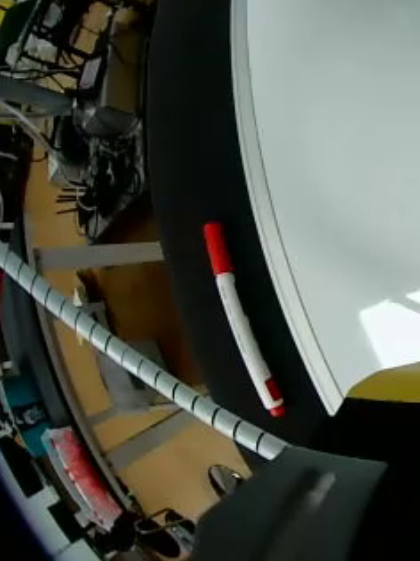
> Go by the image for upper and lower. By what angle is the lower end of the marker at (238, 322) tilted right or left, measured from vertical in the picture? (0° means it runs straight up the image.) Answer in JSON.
{"direction": "right", "degrees": 20}
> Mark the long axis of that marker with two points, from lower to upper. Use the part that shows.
(279, 416) and (211, 222)
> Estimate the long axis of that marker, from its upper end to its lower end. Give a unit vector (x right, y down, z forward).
(0.27, 0.96, -0.11)
